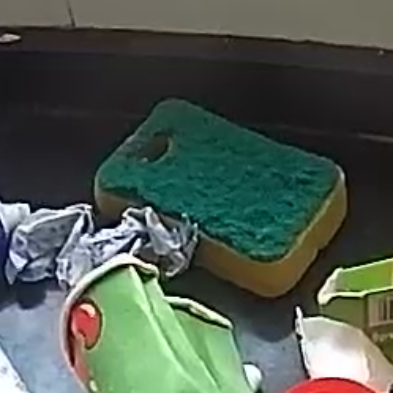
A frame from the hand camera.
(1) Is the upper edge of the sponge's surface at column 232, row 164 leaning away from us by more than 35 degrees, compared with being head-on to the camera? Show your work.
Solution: Normal (right, down, forward): (-0.10, -0.69, -0.72)
Result: yep
